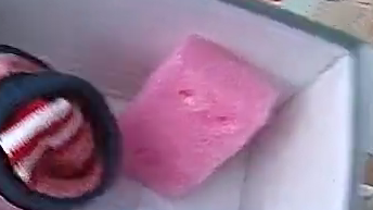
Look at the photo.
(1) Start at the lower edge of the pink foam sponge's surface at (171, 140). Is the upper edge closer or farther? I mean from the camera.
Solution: closer
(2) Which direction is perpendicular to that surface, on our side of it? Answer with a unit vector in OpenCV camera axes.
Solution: x=-0.25, y=0.68, z=-0.68
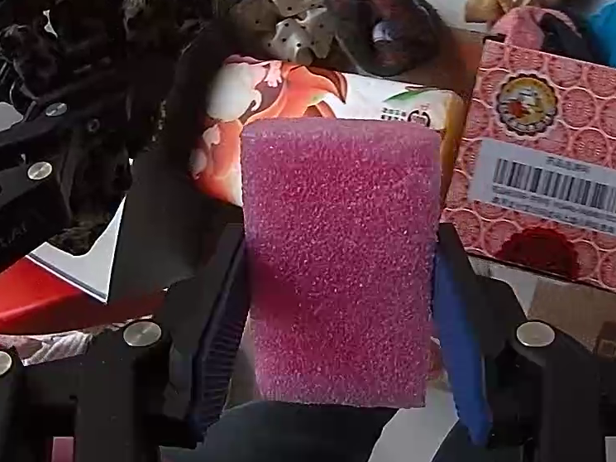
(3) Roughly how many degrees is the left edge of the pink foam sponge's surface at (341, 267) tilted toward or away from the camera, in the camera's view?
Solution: 4 degrees away
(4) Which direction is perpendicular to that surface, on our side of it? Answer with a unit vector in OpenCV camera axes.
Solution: x=-0.13, y=0.31, z=-0.94
